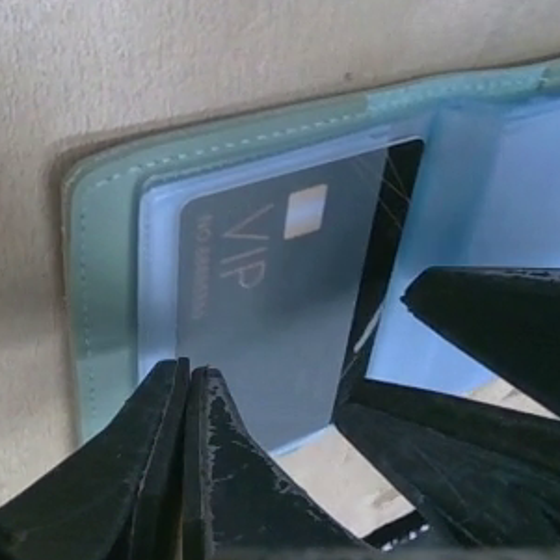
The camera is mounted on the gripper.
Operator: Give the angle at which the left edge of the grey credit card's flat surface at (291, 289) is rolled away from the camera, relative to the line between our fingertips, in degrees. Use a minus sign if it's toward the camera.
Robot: -26
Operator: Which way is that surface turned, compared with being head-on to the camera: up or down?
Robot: Down
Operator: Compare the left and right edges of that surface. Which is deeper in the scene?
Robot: Right
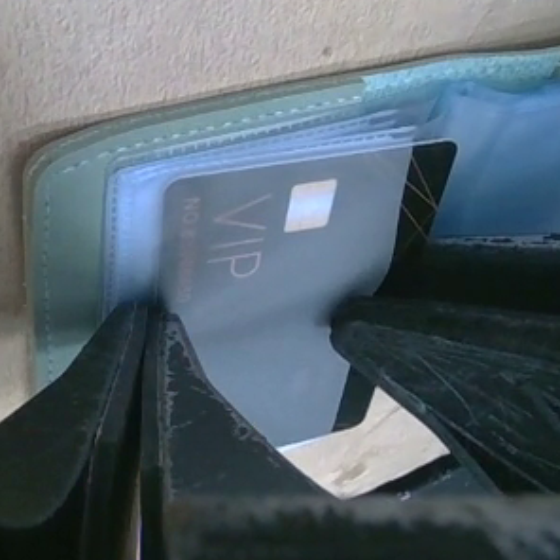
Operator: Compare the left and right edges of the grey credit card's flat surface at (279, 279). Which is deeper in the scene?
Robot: Right
